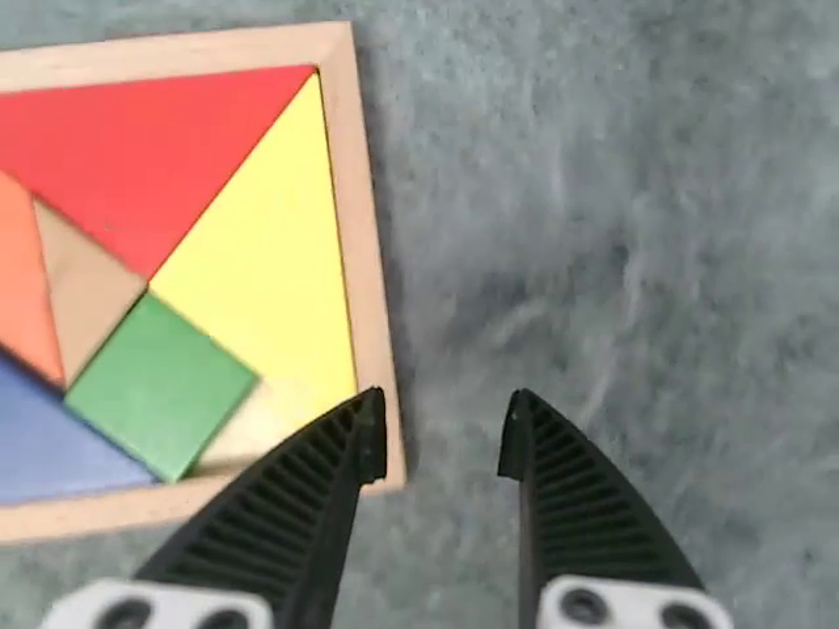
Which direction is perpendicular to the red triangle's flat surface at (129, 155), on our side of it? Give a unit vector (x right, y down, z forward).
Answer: [0.05, 0.05, -1.00]
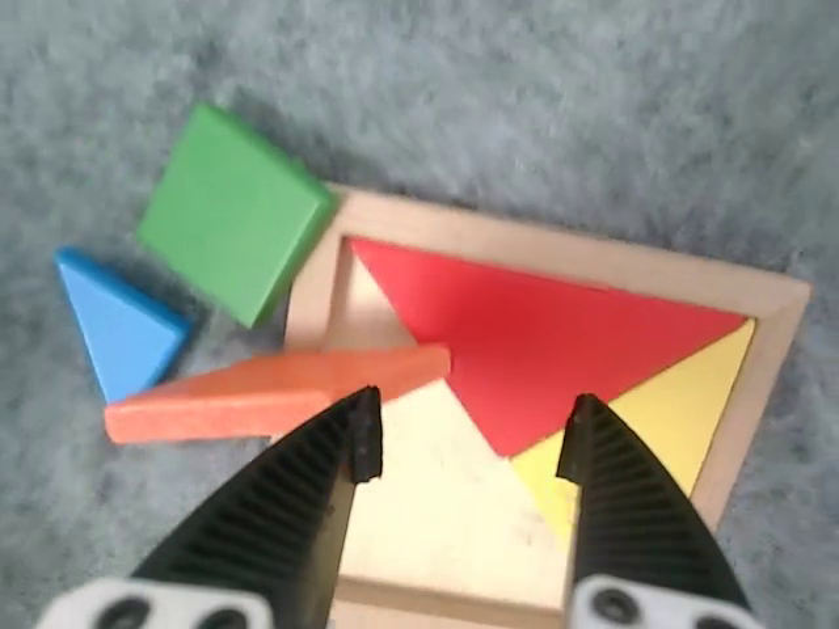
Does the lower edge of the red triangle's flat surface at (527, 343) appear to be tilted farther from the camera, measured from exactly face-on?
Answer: Yep
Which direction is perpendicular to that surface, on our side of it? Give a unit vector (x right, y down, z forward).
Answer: [-0.06, 0.34, -0.94]
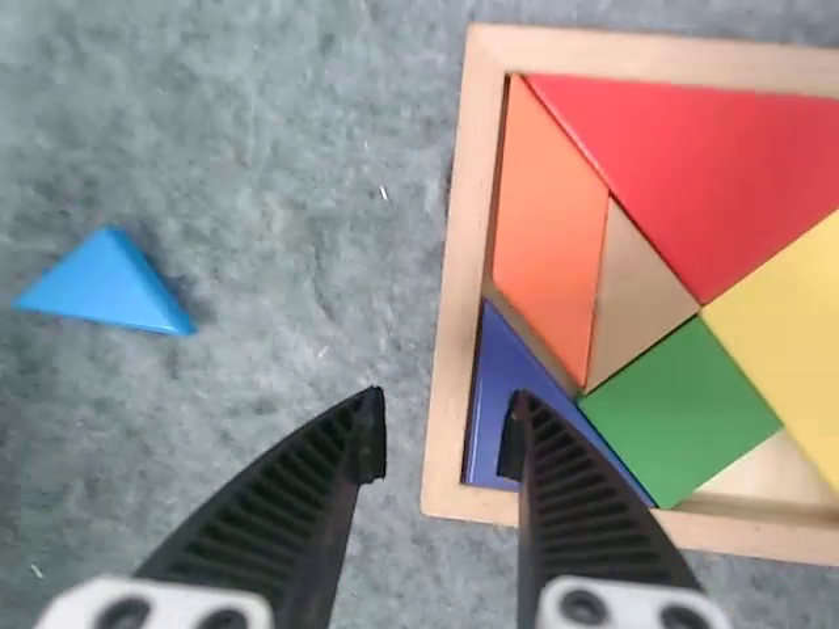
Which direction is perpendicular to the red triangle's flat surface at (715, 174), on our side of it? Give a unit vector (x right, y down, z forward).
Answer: [-0.10, 0.17, -0.98]
